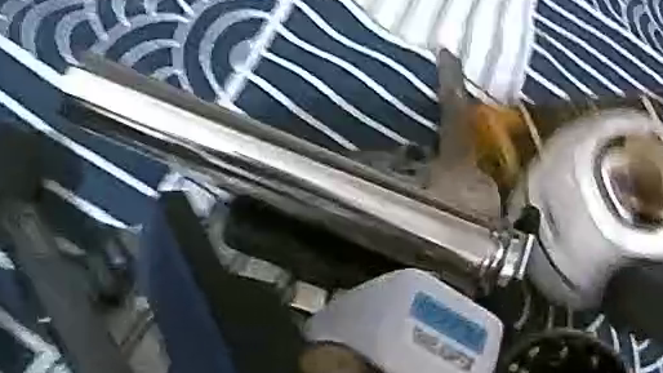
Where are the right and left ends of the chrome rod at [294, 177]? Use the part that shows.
[523, 270] and [62, 80]

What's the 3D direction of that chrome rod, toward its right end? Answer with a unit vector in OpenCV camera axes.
(0.91, 0.38, 0.14)

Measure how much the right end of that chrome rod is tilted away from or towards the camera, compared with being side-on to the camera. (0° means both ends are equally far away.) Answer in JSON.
{"direction": "away", "degrees": 6}

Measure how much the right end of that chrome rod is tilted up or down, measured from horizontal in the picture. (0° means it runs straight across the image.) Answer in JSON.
{"direction": "down", "degrees": 22}

